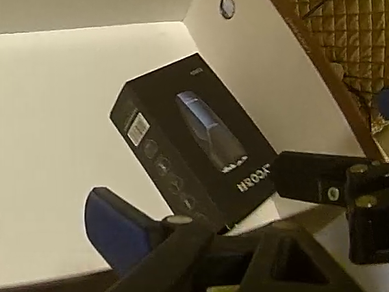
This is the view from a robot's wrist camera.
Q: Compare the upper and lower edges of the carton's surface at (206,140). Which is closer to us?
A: the lower edge
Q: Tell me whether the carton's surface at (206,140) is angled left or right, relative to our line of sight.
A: right
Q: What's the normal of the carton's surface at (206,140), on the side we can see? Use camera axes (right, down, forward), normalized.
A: [0.39, -0.52, -0.76]
